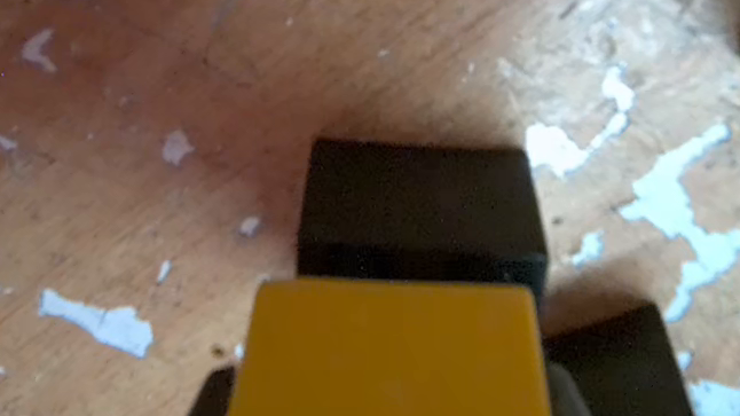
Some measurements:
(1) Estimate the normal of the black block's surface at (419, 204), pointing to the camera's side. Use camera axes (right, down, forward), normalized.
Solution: [0.04, -0.67, -0.74]
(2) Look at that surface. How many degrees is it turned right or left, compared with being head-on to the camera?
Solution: right by 6 deg
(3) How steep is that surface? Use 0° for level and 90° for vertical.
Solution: 84 deg
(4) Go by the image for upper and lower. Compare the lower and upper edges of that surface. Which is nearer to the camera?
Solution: lower
